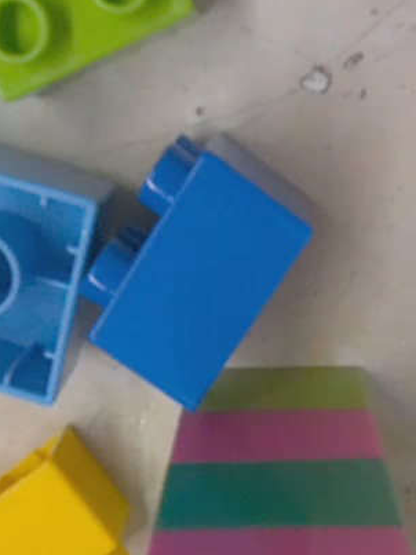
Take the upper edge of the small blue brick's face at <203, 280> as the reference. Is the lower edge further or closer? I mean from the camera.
Further

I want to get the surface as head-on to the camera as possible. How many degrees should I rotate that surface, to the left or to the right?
0°

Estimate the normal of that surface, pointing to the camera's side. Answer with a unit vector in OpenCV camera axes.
[0.00, 0.24, -0.97]

